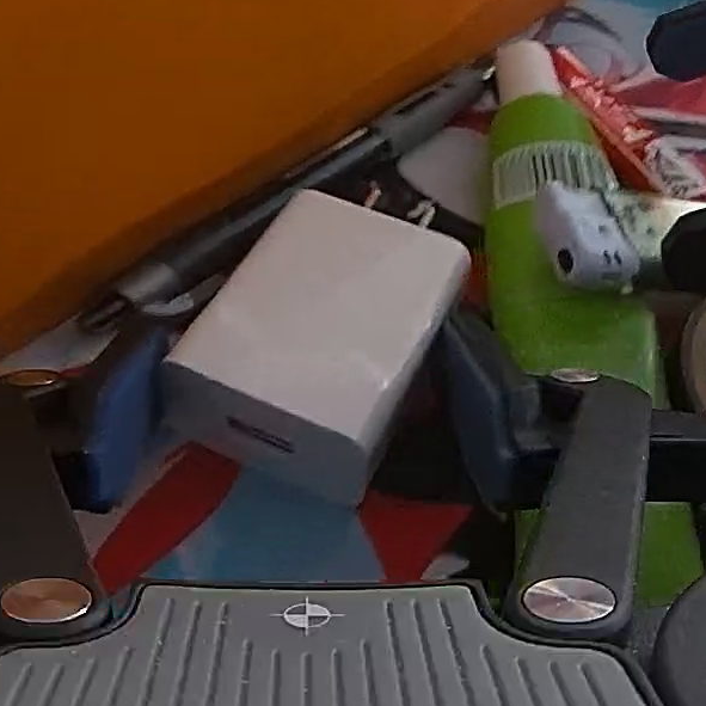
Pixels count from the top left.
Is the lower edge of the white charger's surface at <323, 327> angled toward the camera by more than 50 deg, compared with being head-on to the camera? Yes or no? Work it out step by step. Normal (right, down, forward): x=0.05, y=-0.60, z=-0.80
Result: No.
